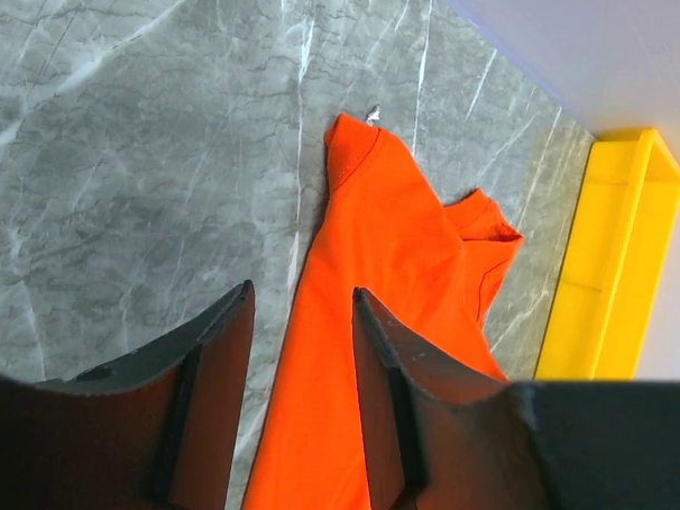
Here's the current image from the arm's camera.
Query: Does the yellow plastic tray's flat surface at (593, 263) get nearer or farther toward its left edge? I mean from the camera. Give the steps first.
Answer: Normal (right, down, forward): x=-0.81, y=-0.13, z=-0.57
Result: Farther
